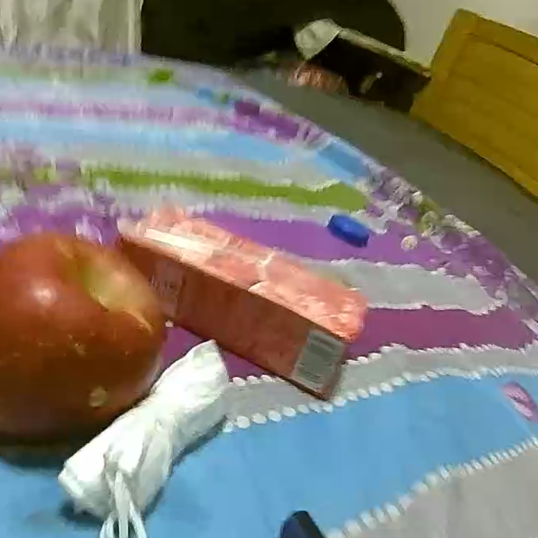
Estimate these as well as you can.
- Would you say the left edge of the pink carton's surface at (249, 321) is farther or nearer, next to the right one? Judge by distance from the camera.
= Farther.
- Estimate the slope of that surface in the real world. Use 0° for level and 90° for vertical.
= 71°.
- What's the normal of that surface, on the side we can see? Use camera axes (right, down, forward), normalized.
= (-0.20, 0.05, -0.98)
